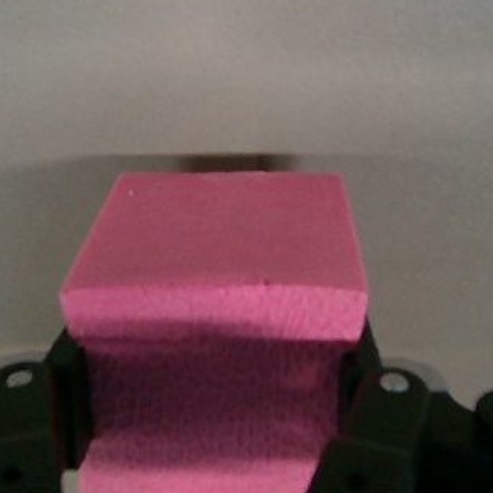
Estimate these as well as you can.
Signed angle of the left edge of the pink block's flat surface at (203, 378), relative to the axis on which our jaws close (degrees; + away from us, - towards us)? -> 1
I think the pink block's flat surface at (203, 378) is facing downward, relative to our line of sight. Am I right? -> yes
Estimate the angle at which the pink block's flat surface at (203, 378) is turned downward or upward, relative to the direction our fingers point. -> 8° downward
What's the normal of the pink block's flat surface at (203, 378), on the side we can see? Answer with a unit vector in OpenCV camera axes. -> [-0.03, 0.43, -0.90]
